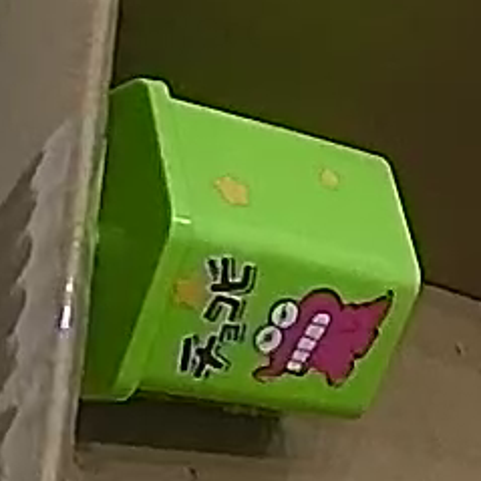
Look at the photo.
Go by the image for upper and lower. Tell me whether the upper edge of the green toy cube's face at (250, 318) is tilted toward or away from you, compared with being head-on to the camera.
Toward me
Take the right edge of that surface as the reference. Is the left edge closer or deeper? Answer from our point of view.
Closer
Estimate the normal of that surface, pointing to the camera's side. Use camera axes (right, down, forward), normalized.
x=0.30, y=0.52, z=-0.80
